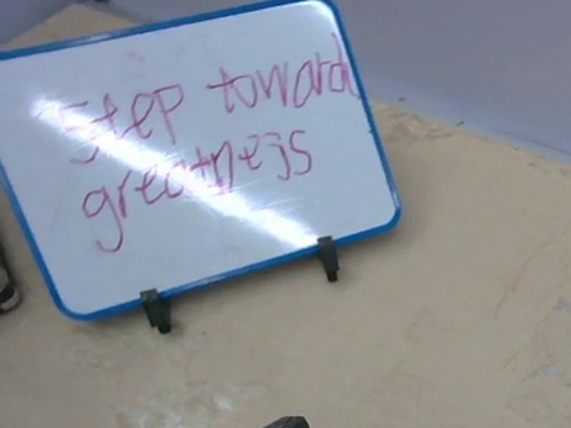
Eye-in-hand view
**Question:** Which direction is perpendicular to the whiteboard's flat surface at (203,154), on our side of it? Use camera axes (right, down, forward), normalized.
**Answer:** [-0.05, -0.14, -0.99]

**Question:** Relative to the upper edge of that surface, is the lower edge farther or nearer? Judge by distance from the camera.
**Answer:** Nearer

